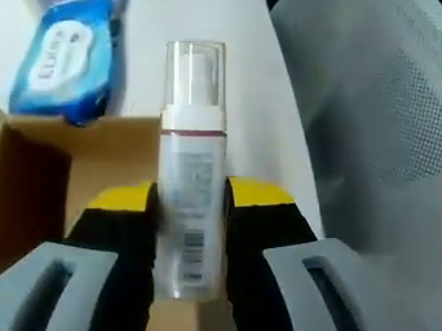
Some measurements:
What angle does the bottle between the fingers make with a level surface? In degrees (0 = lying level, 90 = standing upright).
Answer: 13°
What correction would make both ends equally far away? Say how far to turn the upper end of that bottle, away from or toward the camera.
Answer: turn it 1° toward the camera
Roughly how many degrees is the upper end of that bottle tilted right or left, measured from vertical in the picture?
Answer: 1° right
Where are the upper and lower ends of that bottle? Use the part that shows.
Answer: [194, 40] and [188, 300]
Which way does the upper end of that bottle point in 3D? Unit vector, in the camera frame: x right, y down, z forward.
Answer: (0.00, -1.00, 0.04)
